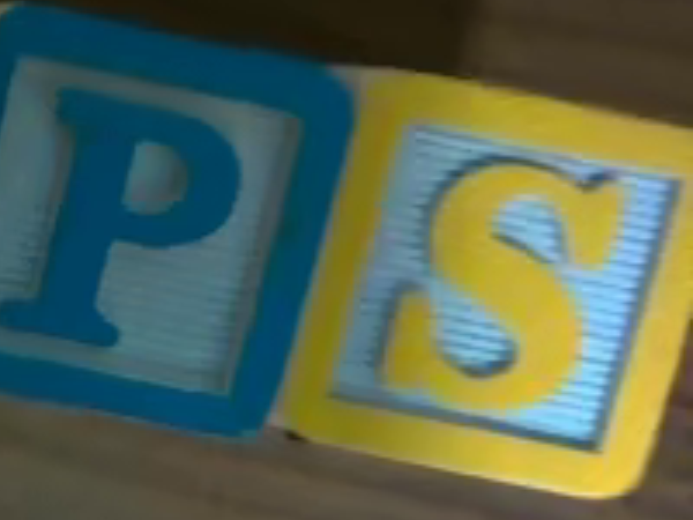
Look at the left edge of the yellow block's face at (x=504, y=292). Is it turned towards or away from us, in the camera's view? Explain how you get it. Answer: Normal (right, down, forward): [0.56, 0.17, -0.81]
Result: towards us
